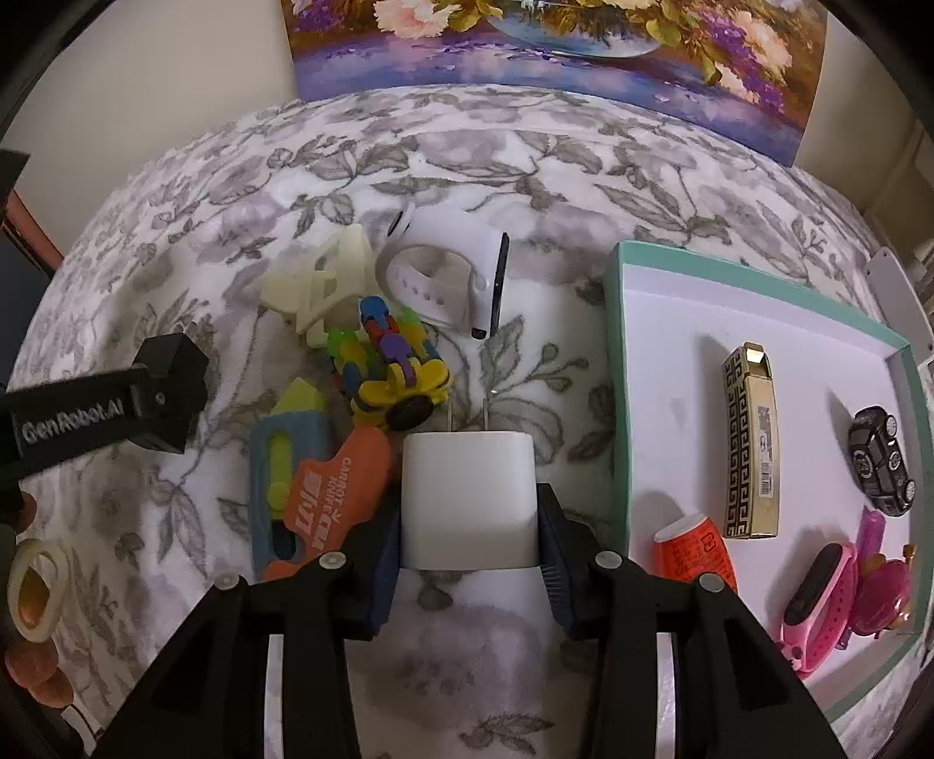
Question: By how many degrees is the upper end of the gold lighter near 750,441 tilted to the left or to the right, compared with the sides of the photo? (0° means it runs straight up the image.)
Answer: right by 1 degree

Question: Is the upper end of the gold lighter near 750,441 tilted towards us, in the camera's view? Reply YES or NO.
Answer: NO

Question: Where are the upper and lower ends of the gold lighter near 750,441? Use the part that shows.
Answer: 744,342 and 742,539

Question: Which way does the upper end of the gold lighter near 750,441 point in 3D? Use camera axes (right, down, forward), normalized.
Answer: [0.23, -0.91, 0.35]

